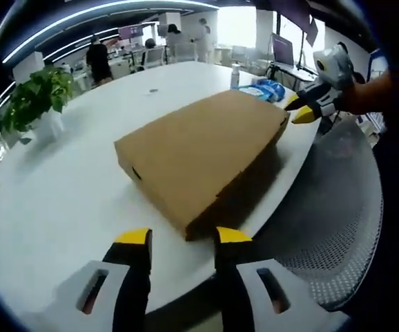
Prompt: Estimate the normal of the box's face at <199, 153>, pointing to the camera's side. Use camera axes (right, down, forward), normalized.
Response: x=0.04, y=-0.63, z=-0.78

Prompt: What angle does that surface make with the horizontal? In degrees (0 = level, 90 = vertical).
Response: 2°

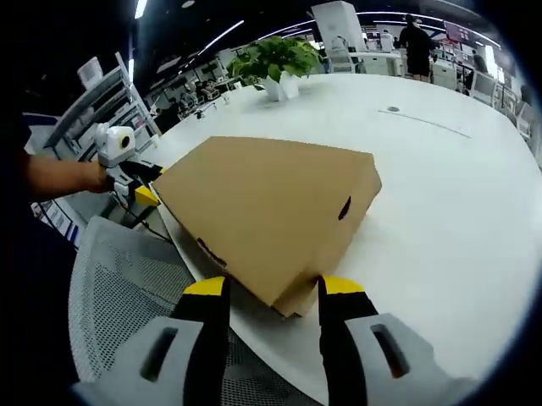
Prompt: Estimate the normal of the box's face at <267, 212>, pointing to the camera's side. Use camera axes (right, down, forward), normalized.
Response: x=-0.32, y=-0.64, z=-0.70

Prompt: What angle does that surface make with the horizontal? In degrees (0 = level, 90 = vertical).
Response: 1°

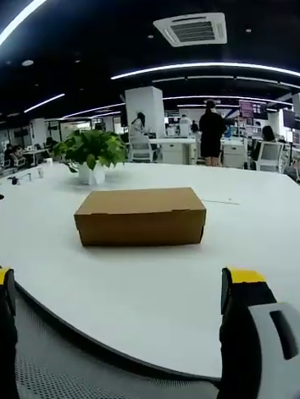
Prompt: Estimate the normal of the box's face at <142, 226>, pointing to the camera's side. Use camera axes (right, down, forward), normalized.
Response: x=0.02, y=0.40, z=-0.92

